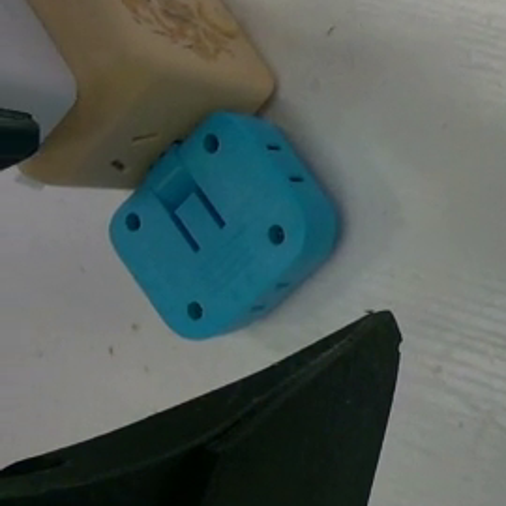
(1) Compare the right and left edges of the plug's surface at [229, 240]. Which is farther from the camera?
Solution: the left edge
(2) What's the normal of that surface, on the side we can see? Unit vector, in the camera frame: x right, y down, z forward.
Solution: x=-0.63, y=0.06, z=-0.78
